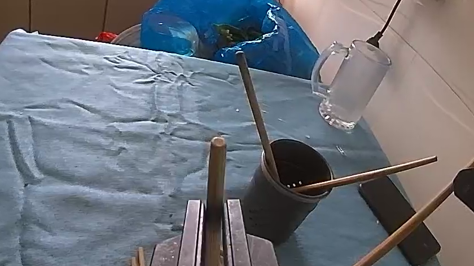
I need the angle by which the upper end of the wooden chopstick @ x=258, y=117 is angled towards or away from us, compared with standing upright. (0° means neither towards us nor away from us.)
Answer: 5 degrees towards.
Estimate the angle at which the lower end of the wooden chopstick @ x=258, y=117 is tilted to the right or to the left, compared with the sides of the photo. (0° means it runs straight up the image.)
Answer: 16 degrees right.
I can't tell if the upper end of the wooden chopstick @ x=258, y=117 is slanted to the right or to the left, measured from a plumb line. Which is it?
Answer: Left.
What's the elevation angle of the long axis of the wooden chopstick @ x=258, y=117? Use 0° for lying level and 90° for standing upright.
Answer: 55 degrees.
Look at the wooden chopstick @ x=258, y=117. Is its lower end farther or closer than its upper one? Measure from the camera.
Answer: Farther.
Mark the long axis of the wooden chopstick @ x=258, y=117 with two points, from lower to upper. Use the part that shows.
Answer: x=276, y=183 and x=238, y=51
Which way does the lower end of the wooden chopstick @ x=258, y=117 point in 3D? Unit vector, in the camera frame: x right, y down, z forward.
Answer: [0.27, 0.80, 0.54]
